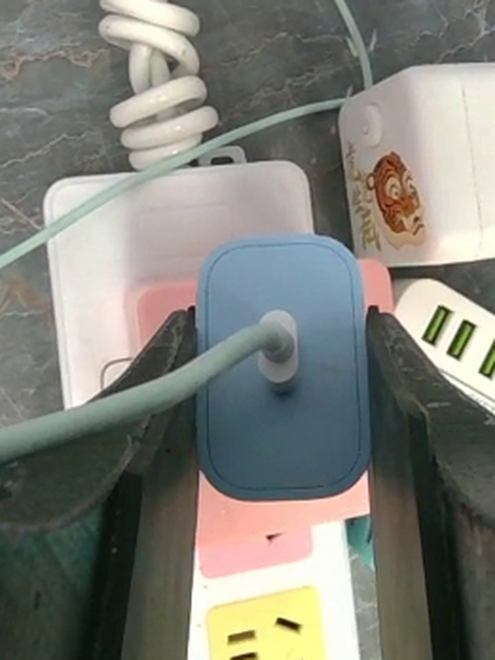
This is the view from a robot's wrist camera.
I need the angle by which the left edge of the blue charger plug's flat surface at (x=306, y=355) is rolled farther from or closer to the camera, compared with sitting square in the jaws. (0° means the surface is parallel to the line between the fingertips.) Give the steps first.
Normal (right, down, forward): x=0.00, y=-0.15, z=-0.99
Line between the fingertips: x=1.00, y=0.00, z=-0.06
Result: 3 deg closer
